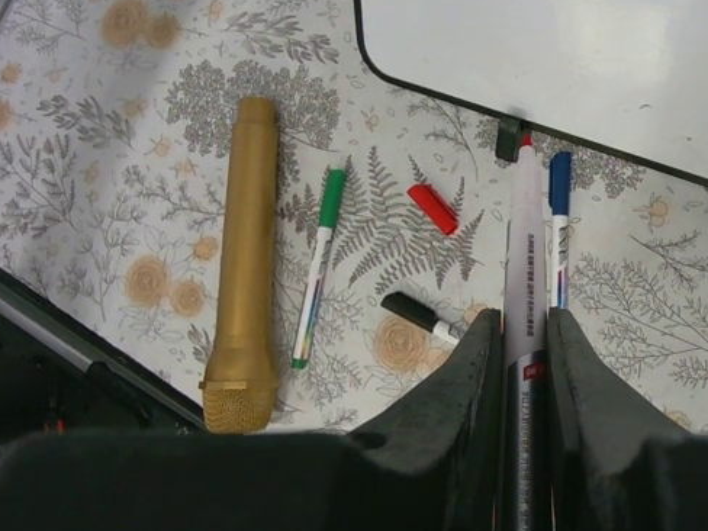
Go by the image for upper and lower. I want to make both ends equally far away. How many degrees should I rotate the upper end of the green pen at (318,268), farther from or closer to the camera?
0 deg
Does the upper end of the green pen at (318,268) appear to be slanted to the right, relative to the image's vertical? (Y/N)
Y
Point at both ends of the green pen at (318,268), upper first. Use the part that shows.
(337,168) and (299,369)
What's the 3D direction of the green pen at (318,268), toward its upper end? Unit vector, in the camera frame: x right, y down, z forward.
x=0.17, y=-0.98, z=0.01
